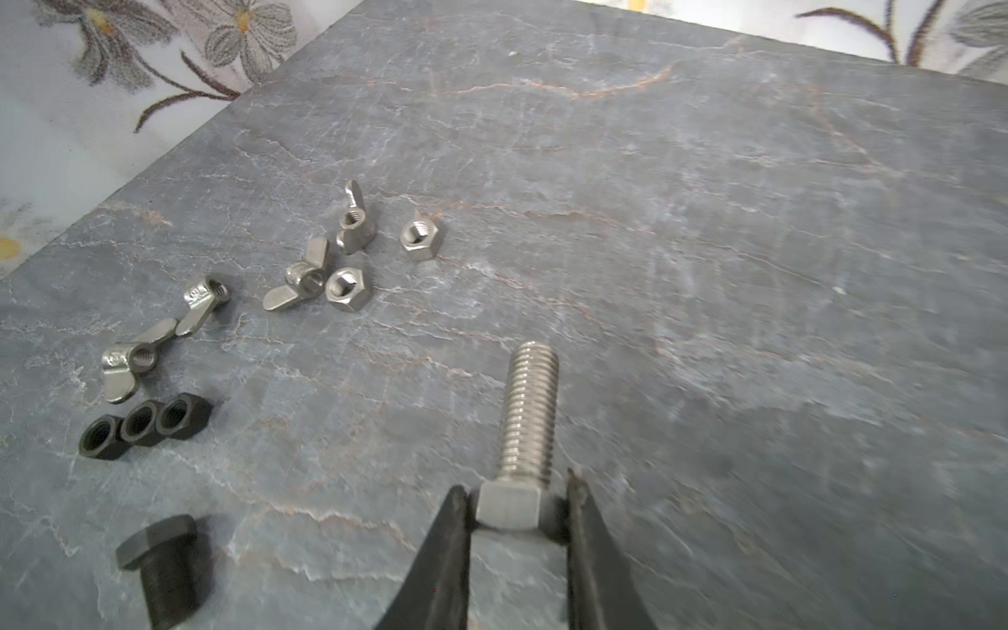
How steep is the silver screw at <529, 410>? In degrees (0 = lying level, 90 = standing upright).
14 degrees.

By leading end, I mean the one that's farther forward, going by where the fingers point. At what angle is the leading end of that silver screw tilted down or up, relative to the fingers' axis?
Up by 21 degrees.

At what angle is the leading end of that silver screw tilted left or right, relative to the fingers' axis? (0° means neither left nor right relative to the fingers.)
Right by 5 degrees.

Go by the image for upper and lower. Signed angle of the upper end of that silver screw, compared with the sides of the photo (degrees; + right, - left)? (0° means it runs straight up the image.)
3

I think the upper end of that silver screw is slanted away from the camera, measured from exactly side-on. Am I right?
Yes.

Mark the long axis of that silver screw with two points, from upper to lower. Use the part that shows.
<532, 341> and <525, 487>

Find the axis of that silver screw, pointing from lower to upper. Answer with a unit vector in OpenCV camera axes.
(0.10, -0.76, 0.64)

